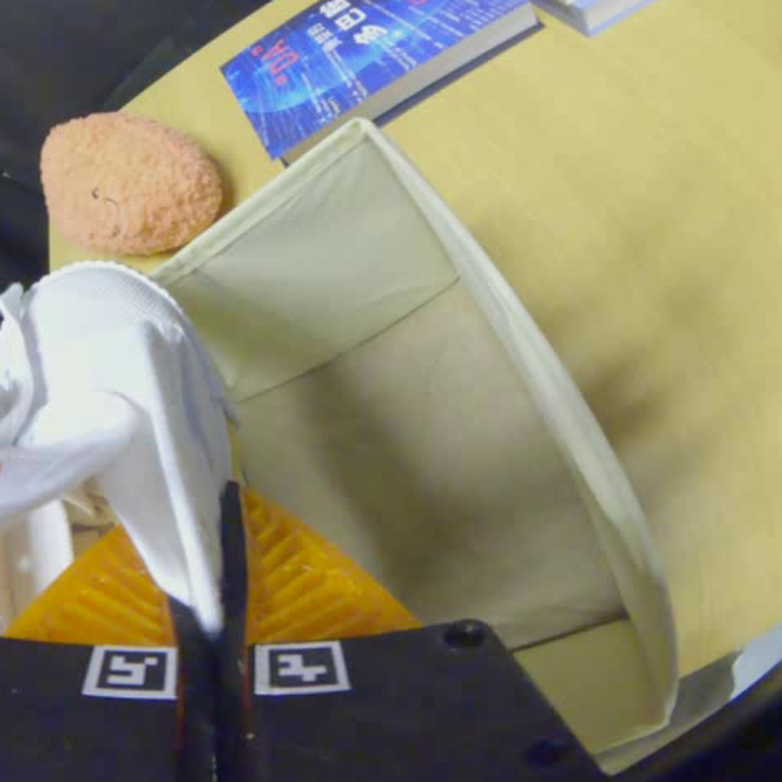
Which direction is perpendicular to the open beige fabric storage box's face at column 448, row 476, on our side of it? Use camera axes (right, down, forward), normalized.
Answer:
[-0.32, -0.15, -0.94]
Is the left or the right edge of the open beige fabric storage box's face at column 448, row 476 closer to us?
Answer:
Right
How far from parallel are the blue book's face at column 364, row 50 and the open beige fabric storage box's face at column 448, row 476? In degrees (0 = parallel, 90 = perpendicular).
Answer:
2 degrees
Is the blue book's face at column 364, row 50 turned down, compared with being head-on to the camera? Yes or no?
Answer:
No
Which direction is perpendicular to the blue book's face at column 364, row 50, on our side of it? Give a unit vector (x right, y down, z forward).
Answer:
[-0.30, -0.17, -0.94]
